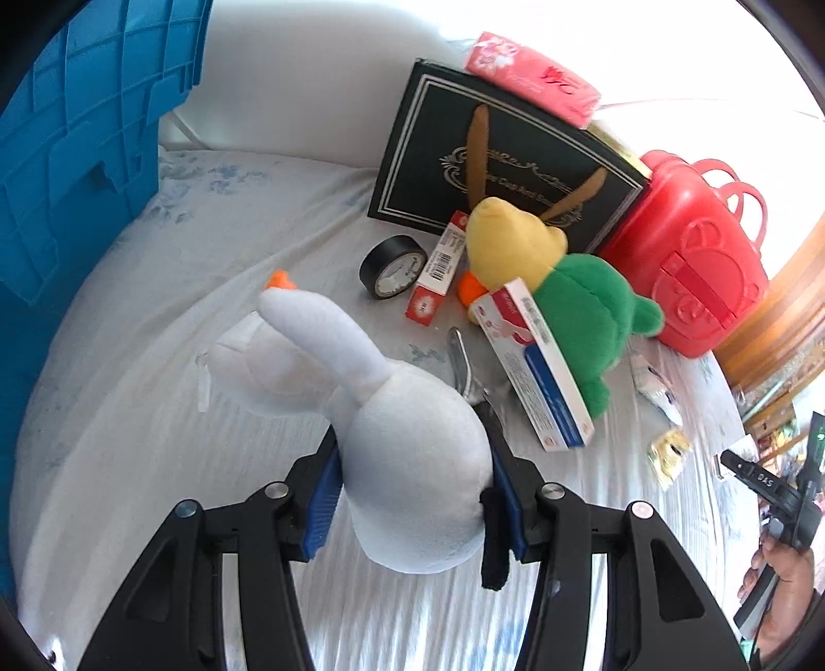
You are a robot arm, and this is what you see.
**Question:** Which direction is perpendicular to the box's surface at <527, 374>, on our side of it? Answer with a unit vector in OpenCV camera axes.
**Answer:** (-0.69, 0.36, -0.63)

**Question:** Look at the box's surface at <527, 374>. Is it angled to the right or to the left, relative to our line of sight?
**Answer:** To the left

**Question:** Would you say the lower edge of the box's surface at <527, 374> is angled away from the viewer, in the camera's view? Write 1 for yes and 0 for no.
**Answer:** 1

